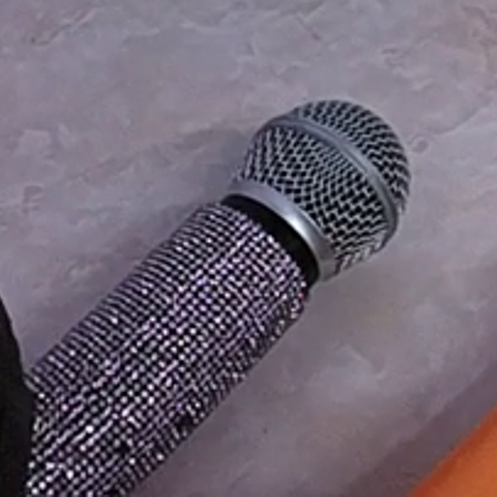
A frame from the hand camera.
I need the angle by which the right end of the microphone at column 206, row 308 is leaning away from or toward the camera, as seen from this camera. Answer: 19° away from the camera
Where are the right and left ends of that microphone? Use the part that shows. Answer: column 388, row 125 and column 17, row 483
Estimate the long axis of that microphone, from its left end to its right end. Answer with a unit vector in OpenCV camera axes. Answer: x=0.66, y=-0.66, z=0.37
